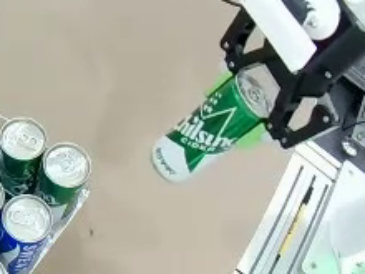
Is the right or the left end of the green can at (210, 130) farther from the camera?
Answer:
Left.
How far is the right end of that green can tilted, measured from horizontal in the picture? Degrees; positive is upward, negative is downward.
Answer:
39
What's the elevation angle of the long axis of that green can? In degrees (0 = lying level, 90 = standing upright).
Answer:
64°.
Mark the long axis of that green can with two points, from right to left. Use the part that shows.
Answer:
(262, 87) and (158, 172)
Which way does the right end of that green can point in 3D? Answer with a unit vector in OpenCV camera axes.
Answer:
[0.66, -0.54, -0.52]
